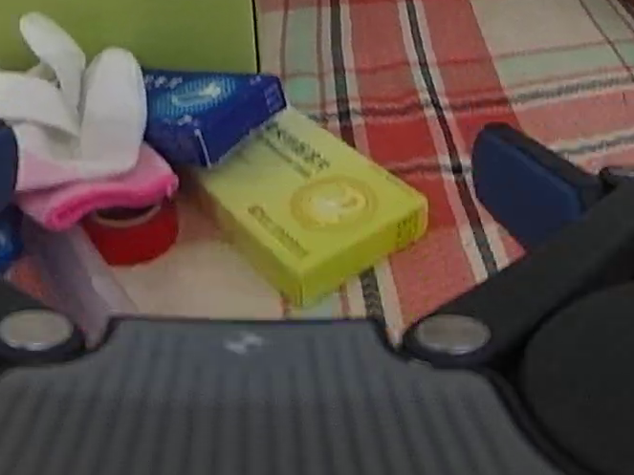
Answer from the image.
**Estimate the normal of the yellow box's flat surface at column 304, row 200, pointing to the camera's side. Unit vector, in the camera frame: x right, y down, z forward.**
x=-0.03, y=-0.72, z=-0.70

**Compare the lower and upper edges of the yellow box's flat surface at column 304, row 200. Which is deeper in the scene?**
The upper edge

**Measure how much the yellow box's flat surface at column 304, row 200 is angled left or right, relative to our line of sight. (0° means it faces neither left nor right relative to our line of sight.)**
3 deg left

